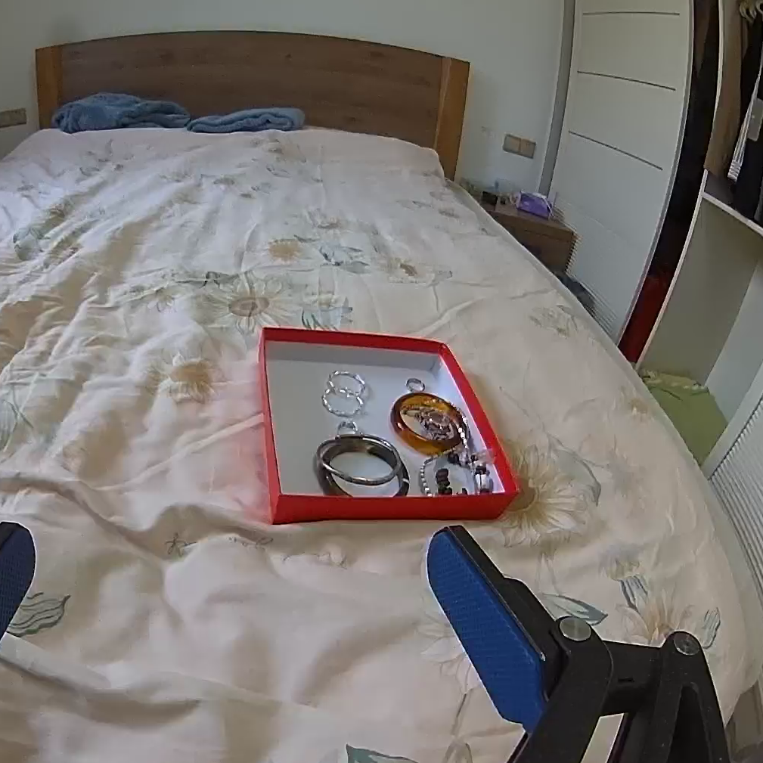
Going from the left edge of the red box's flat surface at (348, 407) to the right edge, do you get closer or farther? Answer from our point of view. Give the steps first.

Normal (right, down, forward): [0.25, -0.76, -0.60]
Result: farther

